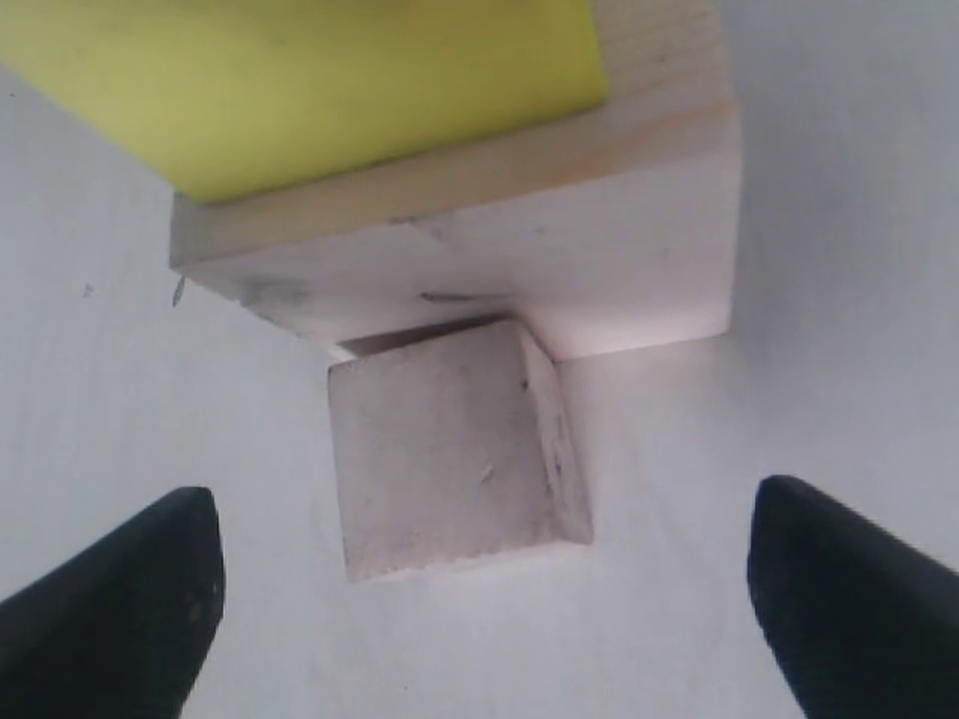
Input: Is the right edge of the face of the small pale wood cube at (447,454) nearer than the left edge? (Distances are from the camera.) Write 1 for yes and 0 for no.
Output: 1
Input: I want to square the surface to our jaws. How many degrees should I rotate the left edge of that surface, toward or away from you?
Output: Turn it 18° toward me.
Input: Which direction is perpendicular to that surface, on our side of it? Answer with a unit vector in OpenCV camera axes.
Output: (-0.29, -0.24, -0.93)
